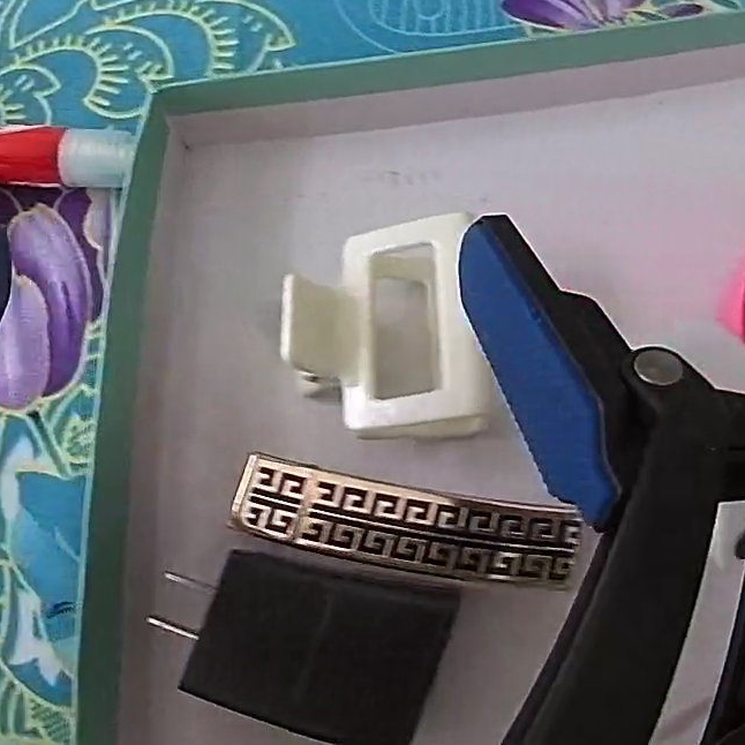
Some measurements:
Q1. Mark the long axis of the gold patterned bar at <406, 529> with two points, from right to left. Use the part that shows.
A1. <577, 553> and <237, 487>

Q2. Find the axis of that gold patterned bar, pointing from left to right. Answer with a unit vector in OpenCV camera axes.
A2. x=0.97, y=0.23, z=-0.09

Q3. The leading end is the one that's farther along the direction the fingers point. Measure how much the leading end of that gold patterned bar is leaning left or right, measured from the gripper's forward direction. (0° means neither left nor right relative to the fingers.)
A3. Left by 67 deg.

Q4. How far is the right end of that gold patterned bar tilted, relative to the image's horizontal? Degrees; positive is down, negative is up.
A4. 11

